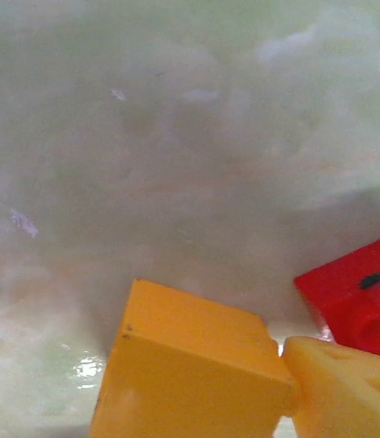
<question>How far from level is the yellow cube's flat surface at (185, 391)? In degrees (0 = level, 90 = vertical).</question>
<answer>1 degree.</answer>
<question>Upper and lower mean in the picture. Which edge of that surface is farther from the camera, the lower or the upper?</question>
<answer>Lower.</answer>
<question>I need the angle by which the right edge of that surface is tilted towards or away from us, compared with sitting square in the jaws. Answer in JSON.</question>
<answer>{"direction": "towards", "degrees": 5}</answer>
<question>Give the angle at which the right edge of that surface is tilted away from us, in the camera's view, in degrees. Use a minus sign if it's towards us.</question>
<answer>2</answer>
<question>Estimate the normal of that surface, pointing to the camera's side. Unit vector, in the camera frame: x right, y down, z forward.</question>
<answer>(0.06, 0.19, -0.98)</answer>
